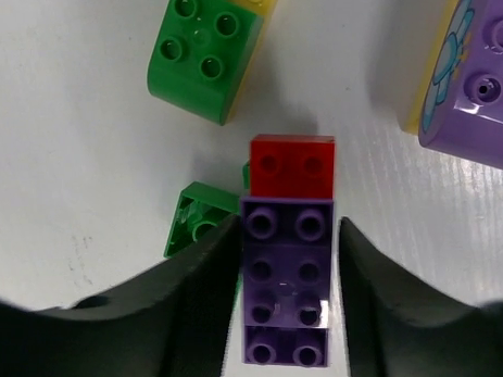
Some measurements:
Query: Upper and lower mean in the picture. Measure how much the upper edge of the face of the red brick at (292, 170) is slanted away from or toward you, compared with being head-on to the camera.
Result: 3° toward me
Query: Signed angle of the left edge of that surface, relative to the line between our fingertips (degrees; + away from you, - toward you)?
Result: 3
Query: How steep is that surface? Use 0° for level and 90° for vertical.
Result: 10°
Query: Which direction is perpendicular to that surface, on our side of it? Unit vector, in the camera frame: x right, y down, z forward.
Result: x=-0.19, y=0.09, z=-0.98
